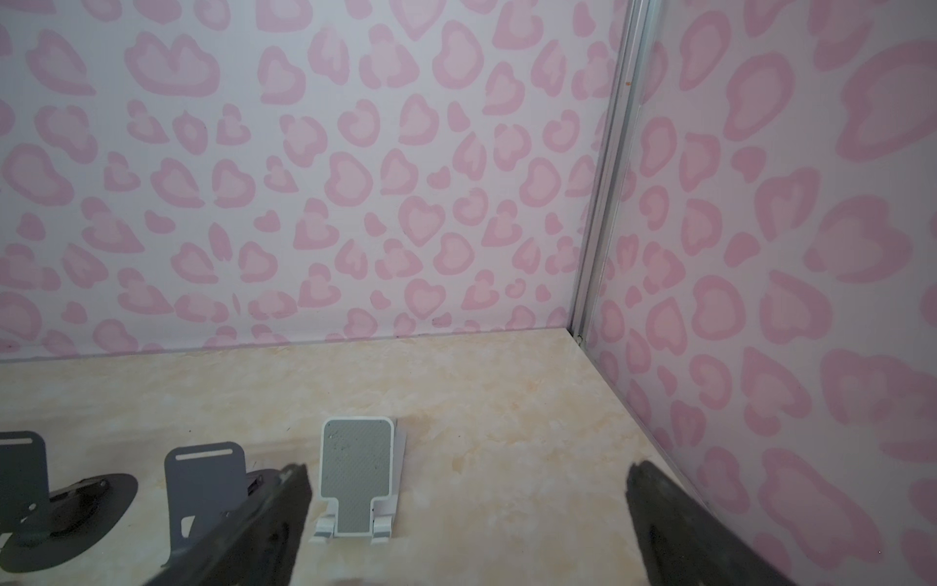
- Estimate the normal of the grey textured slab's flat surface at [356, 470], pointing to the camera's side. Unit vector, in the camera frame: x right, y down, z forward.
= [0.06, -0.11, -0.99]
